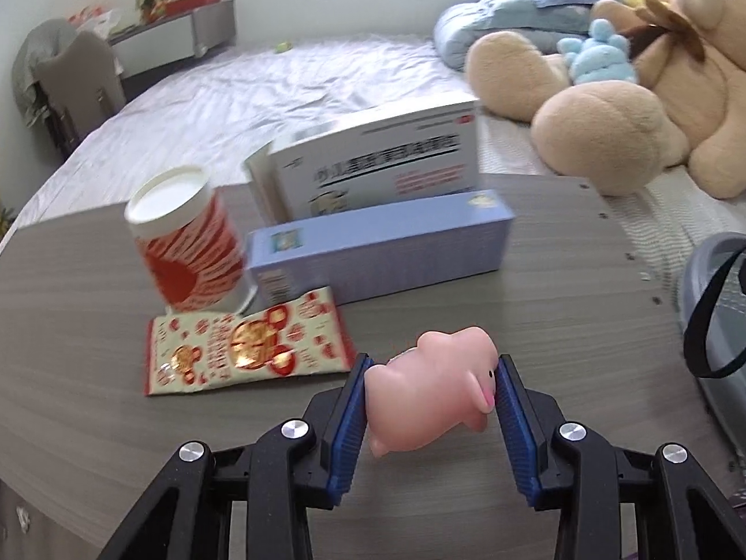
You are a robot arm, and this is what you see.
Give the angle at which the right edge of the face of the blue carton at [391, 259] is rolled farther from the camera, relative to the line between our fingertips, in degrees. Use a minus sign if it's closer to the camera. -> 19
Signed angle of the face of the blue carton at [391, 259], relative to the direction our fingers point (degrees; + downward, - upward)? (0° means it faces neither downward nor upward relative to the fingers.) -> 30
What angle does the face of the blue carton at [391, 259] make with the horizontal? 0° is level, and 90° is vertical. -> 87°.
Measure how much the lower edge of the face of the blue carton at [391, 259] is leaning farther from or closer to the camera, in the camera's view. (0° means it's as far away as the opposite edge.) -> 41° farther from the camera.
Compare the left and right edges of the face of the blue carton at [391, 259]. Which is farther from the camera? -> The right edge.
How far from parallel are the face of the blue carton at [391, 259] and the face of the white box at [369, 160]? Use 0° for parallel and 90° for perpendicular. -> 5°.
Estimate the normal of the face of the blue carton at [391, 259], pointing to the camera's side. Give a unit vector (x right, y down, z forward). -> x=0.22, y=0.68, z=-0.70
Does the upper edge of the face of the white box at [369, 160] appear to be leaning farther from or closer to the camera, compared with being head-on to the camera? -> Closer to the camera.
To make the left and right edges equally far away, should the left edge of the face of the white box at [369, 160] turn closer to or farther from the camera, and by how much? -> Turn it 11° farther from the camera.
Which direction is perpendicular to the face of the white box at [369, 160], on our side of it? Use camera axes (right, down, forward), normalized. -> x=0.20, y=0.62, z=-0.76
